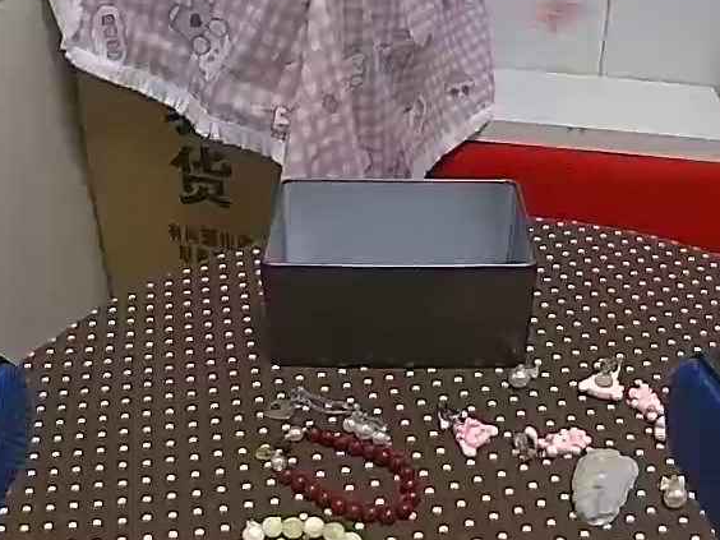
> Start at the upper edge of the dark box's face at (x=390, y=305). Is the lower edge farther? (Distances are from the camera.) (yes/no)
yes
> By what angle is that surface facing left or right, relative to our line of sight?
1° left
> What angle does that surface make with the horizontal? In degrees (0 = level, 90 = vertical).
89°
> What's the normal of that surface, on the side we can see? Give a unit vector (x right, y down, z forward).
(-0.04, 0.55, -0.83)
